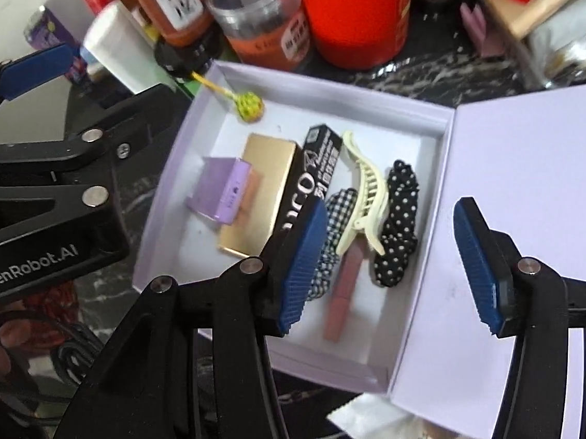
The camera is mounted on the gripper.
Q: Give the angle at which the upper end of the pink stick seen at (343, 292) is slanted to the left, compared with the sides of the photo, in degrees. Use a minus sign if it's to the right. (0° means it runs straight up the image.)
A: -16
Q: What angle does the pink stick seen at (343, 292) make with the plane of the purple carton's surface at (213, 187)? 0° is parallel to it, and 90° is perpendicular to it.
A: 2 deg
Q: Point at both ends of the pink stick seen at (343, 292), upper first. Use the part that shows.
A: (357, 244) and (329, 341)
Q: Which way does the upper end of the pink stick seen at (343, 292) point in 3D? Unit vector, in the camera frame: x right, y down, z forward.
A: x=0.31, y=-0.95, z=-0.01
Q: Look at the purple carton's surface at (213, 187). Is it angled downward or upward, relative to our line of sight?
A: upward
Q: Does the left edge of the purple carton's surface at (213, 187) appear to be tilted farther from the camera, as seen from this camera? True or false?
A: true
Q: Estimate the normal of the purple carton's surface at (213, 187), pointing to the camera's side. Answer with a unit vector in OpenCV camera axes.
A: x=-0.77, y=-0.27, z=-0.58
